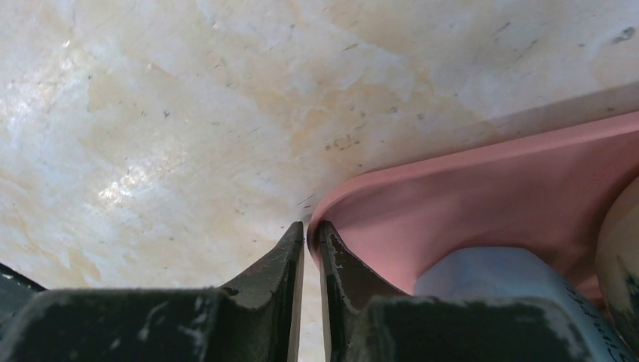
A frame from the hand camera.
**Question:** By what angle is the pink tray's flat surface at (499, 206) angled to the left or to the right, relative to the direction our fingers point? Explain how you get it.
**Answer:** Normal (right, down, forward): x=-0.08, y=0.61, z=-0.79
Fingers: x=0.00, y=-0.76, z=0.65
Result: 5 degrees to the left

